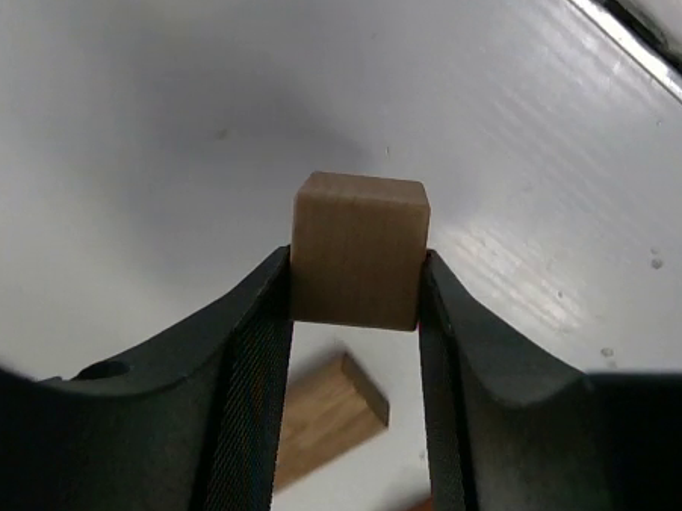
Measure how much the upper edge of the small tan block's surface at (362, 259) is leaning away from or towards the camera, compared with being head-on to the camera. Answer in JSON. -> {"direction": "towards", "degrees": 14}
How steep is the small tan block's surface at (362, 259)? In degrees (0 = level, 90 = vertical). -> 9 degrees.
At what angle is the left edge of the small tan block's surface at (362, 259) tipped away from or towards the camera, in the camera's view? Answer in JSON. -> {"direction": "away", "degrees": 2}
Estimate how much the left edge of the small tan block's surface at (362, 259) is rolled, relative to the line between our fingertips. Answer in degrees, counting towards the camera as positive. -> 1
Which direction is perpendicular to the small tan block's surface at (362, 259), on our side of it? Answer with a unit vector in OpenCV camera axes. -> (-0.06, 0.23, -0.97)
